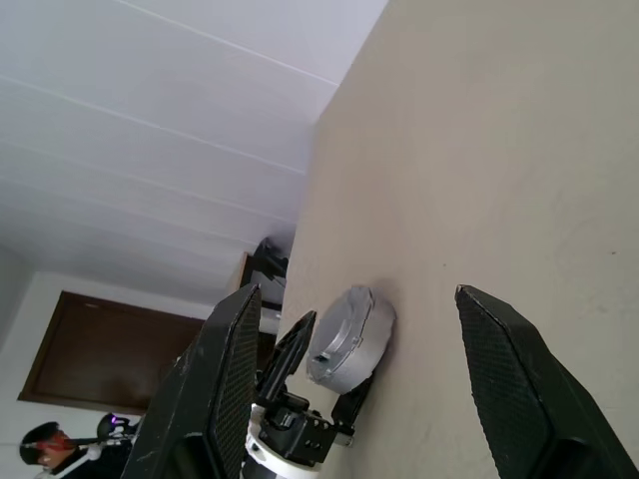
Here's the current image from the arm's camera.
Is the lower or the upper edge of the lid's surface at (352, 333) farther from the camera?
the upper edge

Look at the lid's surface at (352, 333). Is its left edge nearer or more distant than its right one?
more distant

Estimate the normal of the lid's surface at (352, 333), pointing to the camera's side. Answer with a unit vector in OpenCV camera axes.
[-0.79, -0.50, -0.35]

